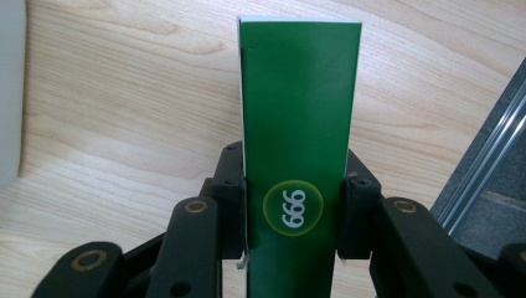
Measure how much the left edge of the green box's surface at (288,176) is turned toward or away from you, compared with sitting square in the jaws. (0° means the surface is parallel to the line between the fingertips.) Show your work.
Normal (right, down, forward): [0.01, 0.30, -0.95]
Line between the fingertips: [1.00, 0.01, 0.01]
Result: 0 degrees
